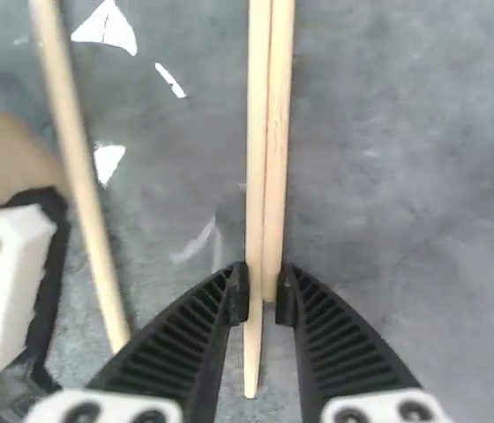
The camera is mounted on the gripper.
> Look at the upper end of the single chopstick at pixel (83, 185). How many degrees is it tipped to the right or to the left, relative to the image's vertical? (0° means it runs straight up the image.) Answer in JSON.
{"direction": "left", "degrees": 12}
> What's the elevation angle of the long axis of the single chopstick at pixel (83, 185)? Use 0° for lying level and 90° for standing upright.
1°.
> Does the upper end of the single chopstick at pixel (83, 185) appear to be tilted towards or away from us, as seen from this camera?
Towards.
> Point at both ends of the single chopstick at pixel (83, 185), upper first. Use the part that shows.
(43, 0) and (121, 351)
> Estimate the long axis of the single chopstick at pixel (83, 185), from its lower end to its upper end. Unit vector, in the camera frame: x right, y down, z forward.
[-0.11, -0.96, -0.26]
